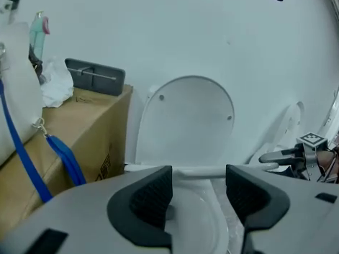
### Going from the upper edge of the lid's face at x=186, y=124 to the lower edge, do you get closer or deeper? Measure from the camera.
deeper

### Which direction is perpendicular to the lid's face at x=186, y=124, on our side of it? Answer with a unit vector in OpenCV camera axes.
[0.04, 0.44, -0.90]

